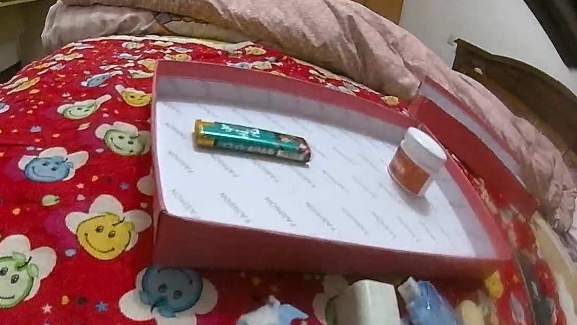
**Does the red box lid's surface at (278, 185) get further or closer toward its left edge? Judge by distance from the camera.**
Closer

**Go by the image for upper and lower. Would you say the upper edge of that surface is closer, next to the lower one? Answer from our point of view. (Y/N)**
N

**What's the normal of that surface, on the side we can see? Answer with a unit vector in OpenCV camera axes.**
x=0.35, y=-0.78, z=-0.53

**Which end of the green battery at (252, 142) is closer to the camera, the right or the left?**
Left

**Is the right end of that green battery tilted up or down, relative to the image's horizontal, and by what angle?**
Down by 10°

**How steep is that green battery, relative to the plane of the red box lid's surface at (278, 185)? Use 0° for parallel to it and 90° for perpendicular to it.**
1°

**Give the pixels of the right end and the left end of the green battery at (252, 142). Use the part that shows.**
(311, 154) and (192, 133)

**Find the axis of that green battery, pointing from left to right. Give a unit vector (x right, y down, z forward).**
x=0.91, y=0.16, z=0.39

